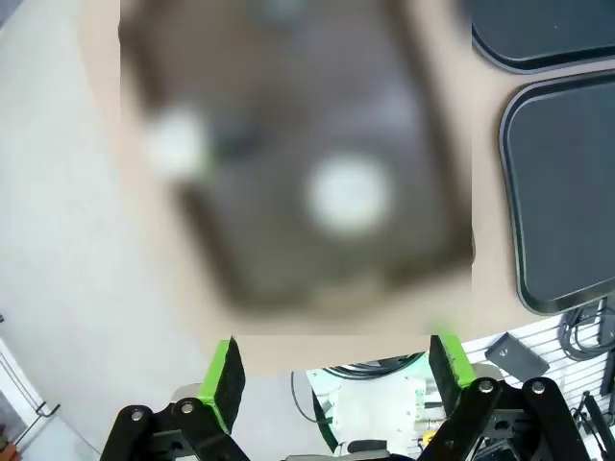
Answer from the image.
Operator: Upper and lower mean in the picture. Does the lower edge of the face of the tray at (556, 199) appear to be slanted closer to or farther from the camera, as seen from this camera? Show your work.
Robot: Normal (right, down, forward): x=-0.18, y=0.36, z=-0.92
Result: Farther.
